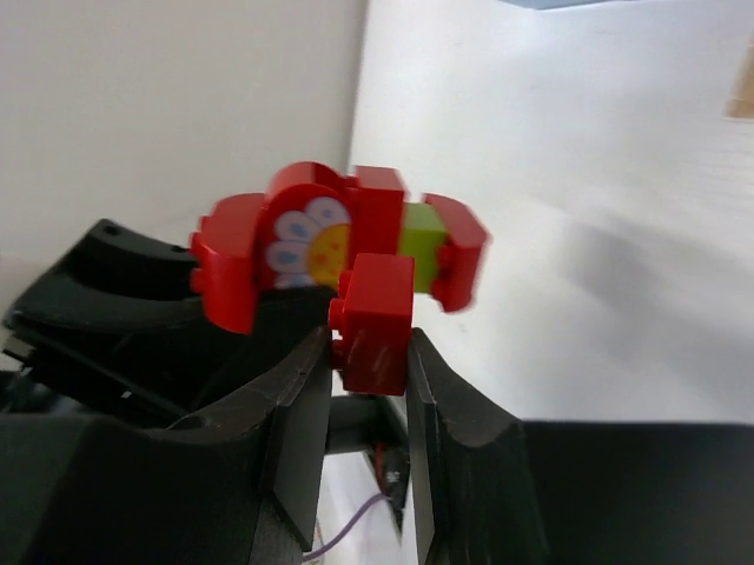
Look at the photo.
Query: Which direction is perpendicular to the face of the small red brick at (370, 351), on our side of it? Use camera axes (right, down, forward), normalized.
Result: x=-0.10, y=0.49, z=-0.87
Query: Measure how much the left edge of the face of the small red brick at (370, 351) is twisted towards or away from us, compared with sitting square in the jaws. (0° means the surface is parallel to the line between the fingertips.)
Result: Away from us by 4 deg.
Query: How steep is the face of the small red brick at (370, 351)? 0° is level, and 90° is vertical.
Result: 69 deg.
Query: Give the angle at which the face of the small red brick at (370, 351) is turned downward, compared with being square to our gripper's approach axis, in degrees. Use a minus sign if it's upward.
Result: -21
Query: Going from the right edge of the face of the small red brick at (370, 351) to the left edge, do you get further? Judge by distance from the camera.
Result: Yes.
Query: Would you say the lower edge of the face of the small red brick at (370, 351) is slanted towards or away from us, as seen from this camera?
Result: Away from us.
